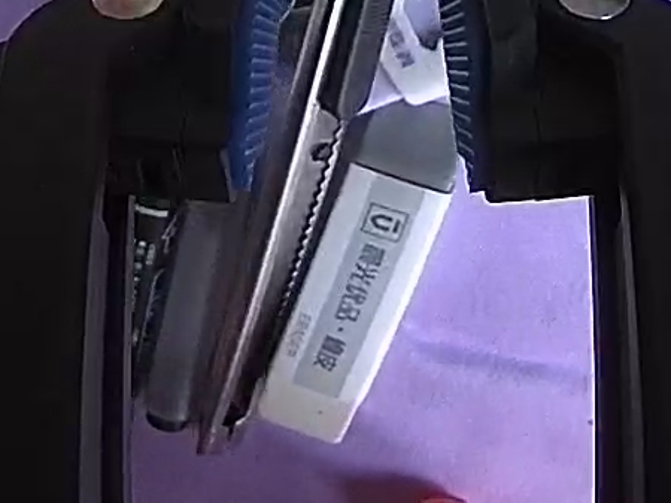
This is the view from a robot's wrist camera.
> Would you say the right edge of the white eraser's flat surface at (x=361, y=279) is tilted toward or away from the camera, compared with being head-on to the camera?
toward
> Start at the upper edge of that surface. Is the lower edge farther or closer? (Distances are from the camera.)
farther
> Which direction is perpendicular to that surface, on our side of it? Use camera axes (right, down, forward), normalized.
[-0.24, 0.37, -0.90]
